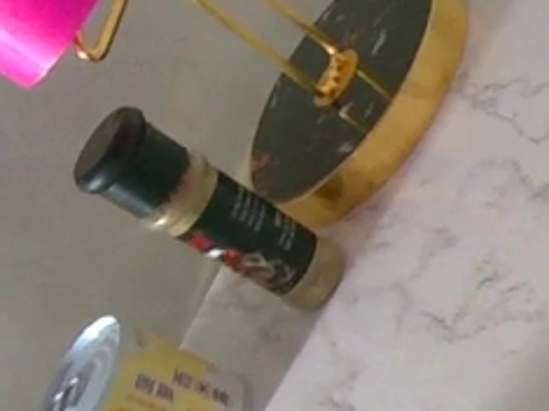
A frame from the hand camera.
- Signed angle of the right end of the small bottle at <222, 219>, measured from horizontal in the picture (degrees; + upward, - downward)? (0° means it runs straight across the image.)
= -32
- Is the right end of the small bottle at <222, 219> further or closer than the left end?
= Further.
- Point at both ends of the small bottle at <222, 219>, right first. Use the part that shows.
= <336, 289> and <91, 136>
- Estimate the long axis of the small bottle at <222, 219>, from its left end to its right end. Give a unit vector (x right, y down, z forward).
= x=0.79, y=0.53, z=0.33
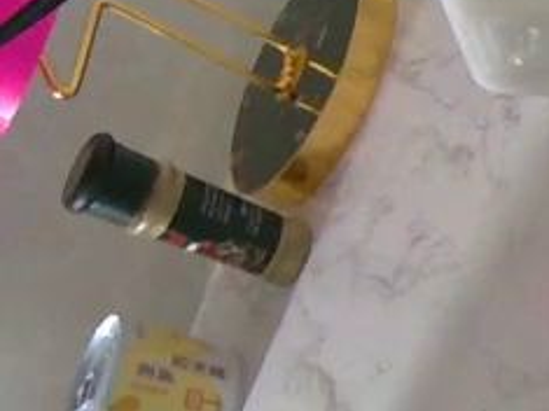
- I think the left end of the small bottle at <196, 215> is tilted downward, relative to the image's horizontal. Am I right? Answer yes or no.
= No.
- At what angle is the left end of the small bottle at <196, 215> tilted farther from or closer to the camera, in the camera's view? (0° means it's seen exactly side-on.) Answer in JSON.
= {"direction": "closer", "degrees": 14}
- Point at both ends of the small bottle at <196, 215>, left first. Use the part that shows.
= <71, 168> and <306, 257>
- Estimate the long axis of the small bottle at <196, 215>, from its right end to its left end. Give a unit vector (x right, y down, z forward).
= x=-0.88, y=-0.37, z=-0.30
